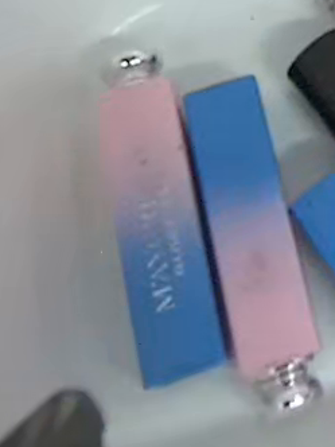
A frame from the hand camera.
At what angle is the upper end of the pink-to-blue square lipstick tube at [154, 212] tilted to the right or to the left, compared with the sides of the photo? 11 deg to the left
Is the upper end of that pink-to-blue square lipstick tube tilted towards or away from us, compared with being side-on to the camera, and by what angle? 11 deg away from us
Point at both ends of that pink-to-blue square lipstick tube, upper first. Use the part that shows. [123, 55] and [187, 377]
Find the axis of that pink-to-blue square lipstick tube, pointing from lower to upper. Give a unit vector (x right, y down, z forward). x=-0.25, y=-0.95, z=0.17
